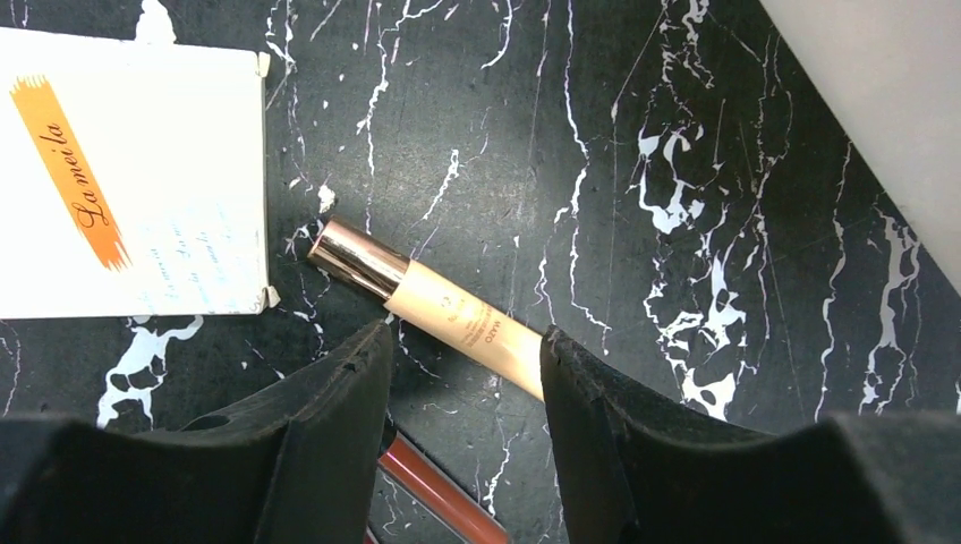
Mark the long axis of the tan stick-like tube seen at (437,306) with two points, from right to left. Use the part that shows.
(554,378) and (319,234)

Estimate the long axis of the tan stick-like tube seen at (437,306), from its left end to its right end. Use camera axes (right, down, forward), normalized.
x=0.81, y=0.53, z=0.27

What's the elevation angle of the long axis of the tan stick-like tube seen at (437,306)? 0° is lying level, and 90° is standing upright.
0°

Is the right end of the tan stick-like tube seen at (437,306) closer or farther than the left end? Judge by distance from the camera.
Farther

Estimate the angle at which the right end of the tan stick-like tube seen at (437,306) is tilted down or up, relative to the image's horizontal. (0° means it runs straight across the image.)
32° down

